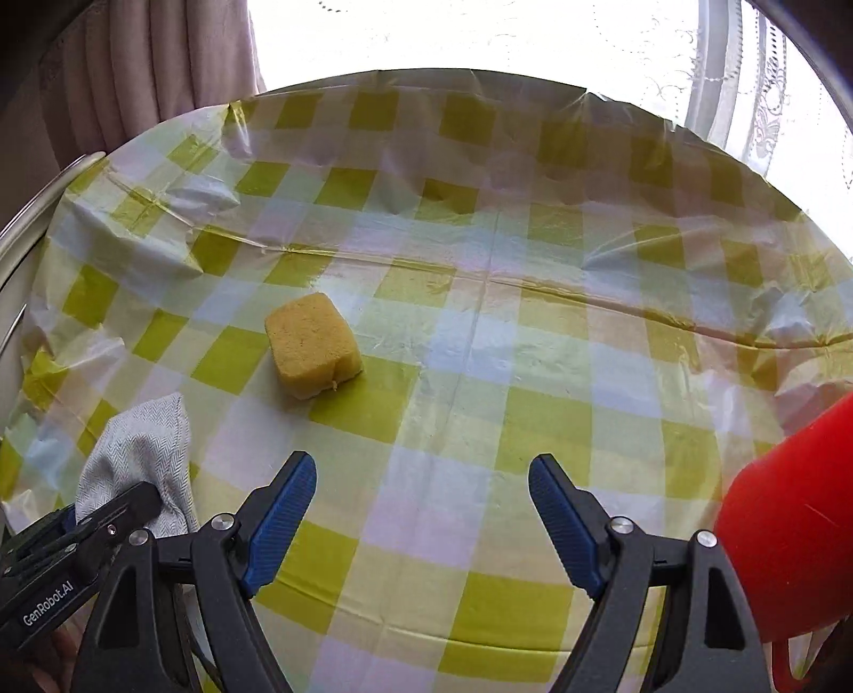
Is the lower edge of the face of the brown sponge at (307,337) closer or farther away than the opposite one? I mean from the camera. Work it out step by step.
Normal (right, down, forward): (0.01, -0.65, -0.76)
Result: Closer
